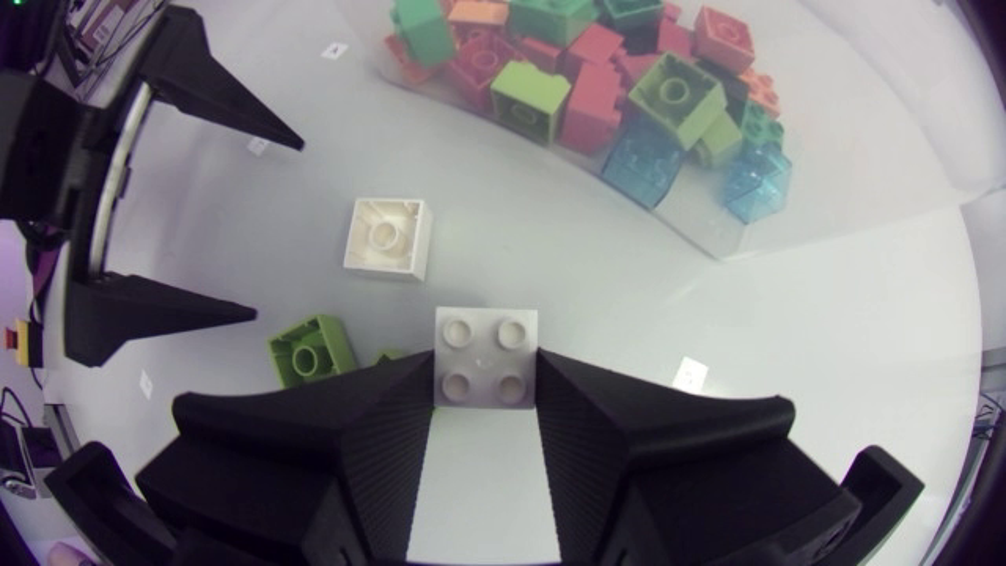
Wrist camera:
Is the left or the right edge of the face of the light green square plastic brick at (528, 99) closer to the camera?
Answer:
right
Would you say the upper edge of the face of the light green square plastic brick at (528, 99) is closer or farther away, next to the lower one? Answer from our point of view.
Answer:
closer
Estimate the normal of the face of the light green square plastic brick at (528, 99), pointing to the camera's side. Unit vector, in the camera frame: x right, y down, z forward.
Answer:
x=-0.53, y=0.85, z=-0.03
